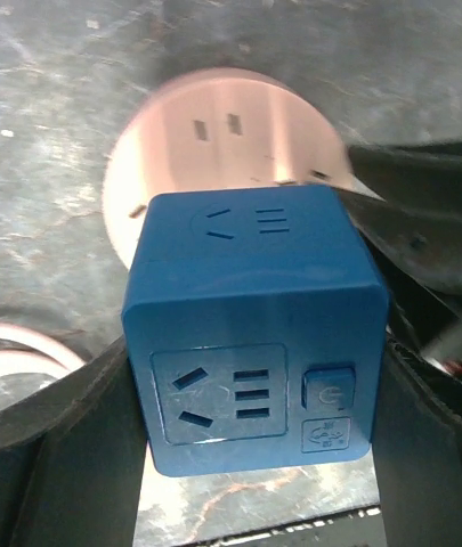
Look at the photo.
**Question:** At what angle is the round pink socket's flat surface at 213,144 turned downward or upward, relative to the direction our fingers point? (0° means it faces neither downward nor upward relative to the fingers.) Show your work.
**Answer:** Normal (right, down, forward): x=0.05, y=0.22, z=-0.98
Fingers: x=0.04, y=-0.77, z=0.64
Result: Up by 38°.

